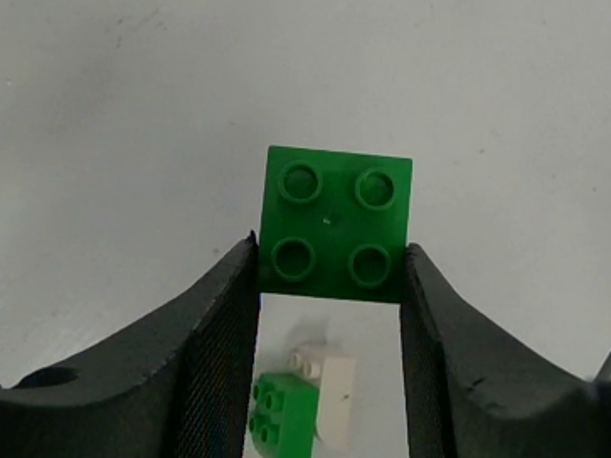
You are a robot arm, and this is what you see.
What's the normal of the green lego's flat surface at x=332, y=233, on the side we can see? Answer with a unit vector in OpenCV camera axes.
(-0.07, 0.05, -1.00)

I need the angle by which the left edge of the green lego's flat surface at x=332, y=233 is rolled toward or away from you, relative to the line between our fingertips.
toward by 1 degree

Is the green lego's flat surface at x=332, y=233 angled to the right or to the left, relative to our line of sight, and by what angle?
left by 1 degree

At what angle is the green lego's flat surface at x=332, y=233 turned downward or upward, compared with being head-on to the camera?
down by 3 degrees

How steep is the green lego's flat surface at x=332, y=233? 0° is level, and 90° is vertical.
31 degrees

